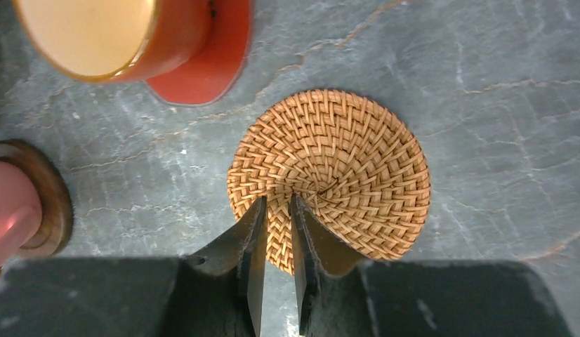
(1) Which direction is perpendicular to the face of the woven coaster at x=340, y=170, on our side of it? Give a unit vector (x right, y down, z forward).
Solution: [-0.28, 0.14, -0.95]
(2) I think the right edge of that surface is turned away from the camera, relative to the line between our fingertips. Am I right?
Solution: Nope.
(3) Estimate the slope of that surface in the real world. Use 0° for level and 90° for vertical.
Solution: 5 degrees.
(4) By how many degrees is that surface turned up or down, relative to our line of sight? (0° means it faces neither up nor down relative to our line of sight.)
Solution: 8 degrees down.
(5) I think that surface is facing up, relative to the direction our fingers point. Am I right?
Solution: Yep.
